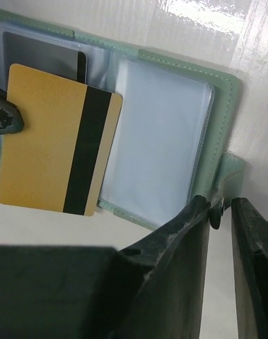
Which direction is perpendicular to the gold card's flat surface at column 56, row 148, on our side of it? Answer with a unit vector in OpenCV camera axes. x=0.05, y=0.42, z=-0.91
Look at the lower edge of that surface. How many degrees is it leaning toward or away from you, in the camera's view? 21 degrees away
